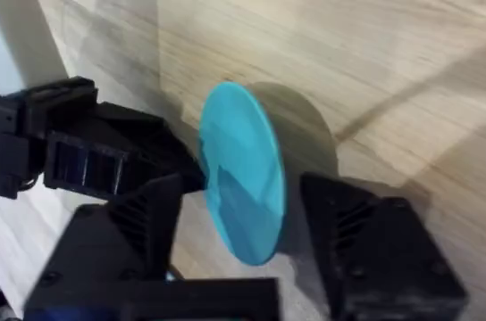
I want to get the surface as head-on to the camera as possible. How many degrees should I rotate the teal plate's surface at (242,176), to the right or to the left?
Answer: Turn it 64° to the right
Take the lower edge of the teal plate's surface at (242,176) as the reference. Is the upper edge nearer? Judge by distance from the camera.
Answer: Yep
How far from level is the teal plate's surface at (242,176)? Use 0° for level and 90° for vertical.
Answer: 28°
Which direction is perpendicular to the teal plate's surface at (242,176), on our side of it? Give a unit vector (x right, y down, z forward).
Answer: [-0.89, 0.12, -0.44]
